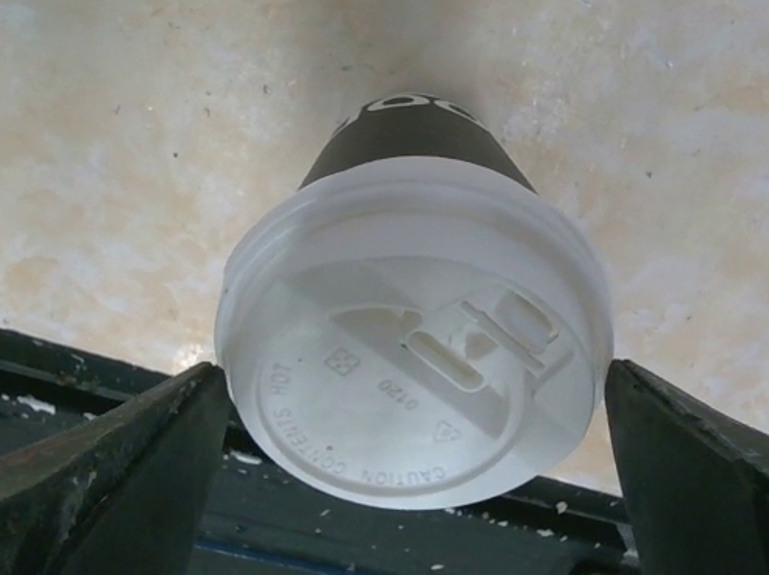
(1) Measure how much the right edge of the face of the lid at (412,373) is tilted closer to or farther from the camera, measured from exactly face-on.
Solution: closer by 6 degrees
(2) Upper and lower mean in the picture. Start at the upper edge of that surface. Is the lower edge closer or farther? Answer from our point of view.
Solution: farther
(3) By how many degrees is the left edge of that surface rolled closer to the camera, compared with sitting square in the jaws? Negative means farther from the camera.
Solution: -4
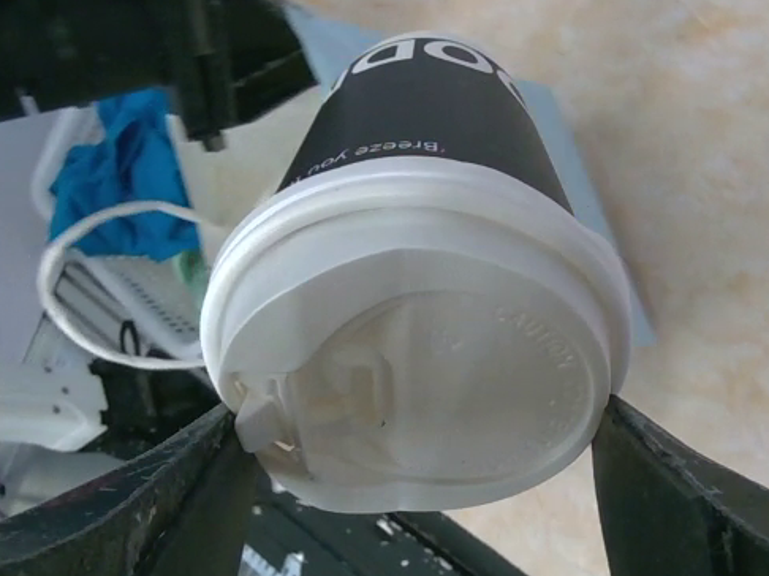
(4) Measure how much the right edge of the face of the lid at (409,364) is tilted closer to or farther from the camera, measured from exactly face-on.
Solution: closer by 1 degree
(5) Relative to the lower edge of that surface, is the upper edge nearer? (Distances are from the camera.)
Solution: yep
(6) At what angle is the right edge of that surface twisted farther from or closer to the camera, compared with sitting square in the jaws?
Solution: farther by 2 degrees
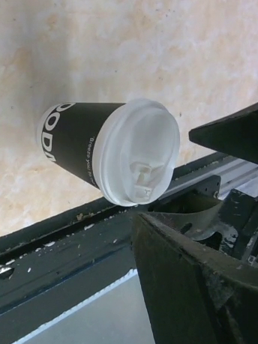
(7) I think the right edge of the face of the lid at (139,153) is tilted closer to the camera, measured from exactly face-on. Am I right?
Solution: nope
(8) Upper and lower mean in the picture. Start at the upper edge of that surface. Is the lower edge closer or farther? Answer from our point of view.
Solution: farther
